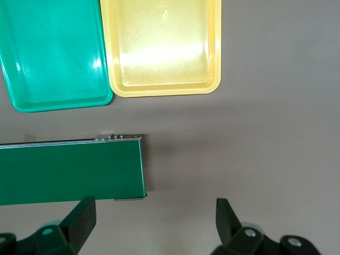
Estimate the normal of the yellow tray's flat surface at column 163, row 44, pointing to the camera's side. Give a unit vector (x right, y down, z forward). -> (-0.01, 0.24, -0.97)
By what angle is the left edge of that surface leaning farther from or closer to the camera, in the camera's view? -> farther by 2°
